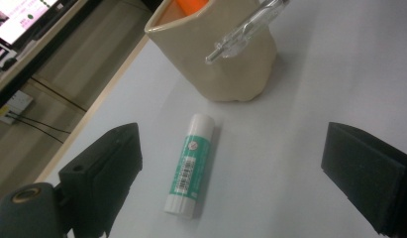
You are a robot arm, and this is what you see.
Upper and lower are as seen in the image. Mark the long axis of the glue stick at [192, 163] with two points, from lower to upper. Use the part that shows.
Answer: [178, 216] and [204, 115]
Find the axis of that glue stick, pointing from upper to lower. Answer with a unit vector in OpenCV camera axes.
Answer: x=-0.22, y=0.85, z=-0.49
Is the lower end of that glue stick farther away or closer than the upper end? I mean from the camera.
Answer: Closer.
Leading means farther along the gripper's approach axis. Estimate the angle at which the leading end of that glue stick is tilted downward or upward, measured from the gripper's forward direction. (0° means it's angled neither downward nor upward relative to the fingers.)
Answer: 41 degrees up.
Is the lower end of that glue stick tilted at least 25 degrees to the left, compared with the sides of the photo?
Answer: No.
